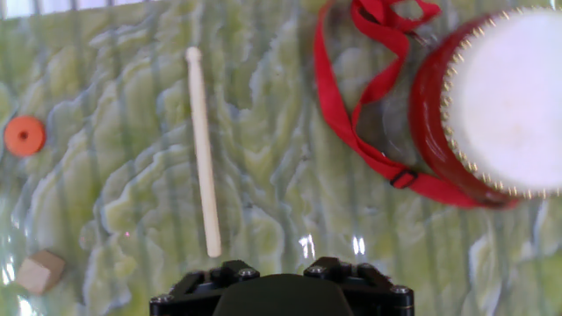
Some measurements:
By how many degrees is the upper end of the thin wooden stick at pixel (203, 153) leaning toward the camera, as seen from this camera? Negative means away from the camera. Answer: 0
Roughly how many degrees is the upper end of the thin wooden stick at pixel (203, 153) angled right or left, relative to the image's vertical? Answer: left by 6°
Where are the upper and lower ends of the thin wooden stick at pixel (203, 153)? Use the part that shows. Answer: (191, 47) and (214, 257)
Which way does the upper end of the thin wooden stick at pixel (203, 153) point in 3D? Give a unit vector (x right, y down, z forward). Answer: x=-0.10, y=-0.99, z=-0.04
